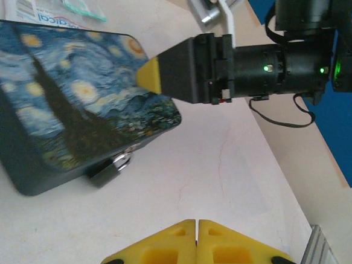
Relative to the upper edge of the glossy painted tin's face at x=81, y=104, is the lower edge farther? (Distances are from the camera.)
No.
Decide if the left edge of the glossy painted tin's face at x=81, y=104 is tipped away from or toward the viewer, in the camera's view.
Toward.
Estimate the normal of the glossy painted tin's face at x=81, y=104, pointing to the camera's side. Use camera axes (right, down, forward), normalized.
[0.67, -0.43, -0.61]
